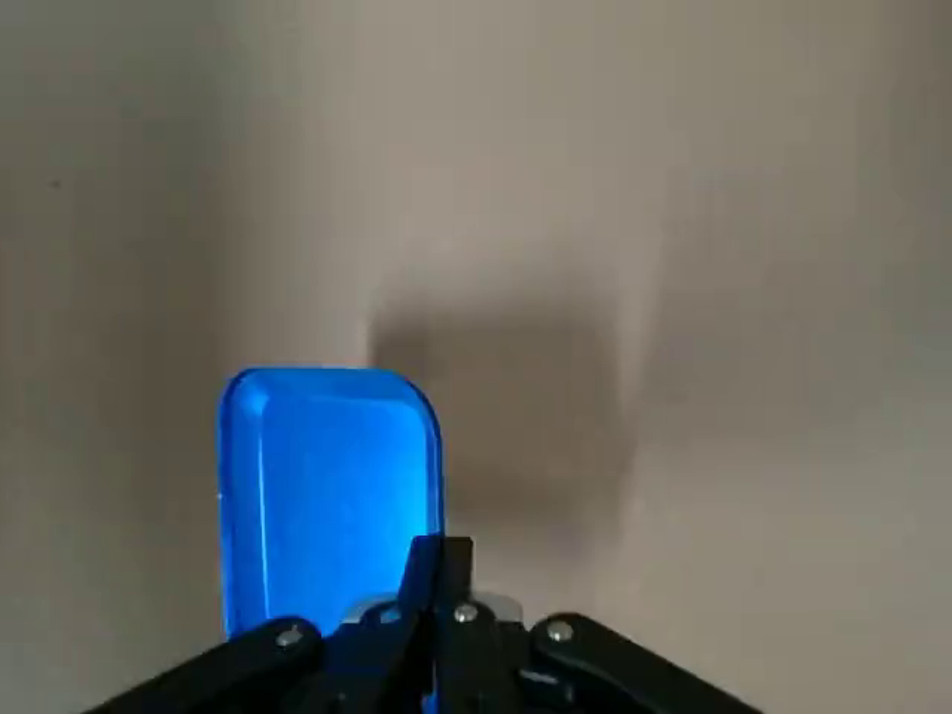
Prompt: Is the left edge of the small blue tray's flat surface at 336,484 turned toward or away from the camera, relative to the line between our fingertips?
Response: away from the camera

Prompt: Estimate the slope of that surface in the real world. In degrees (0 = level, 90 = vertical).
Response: 6°

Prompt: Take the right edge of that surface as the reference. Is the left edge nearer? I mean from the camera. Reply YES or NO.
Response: NO

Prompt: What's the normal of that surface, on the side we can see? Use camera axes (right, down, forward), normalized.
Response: [-0.26, 0.05, -0.96]

